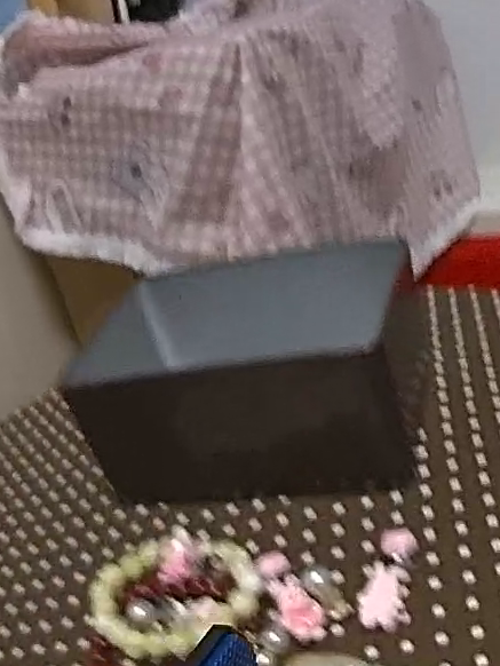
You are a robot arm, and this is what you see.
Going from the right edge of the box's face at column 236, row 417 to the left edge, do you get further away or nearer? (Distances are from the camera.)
further away
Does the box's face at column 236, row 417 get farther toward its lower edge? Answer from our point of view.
yes
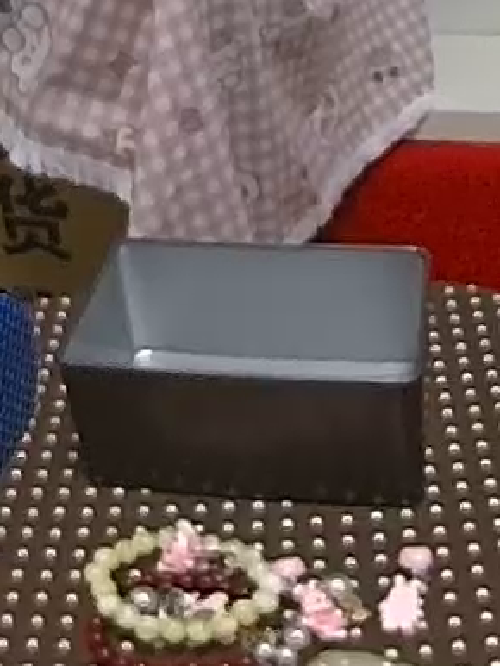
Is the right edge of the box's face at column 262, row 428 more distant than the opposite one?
no
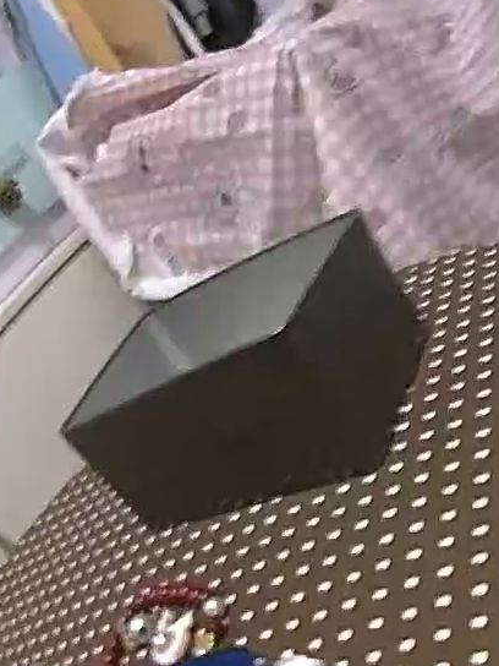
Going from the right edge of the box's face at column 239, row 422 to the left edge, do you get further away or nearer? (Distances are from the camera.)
further away
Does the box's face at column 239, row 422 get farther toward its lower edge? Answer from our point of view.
yes
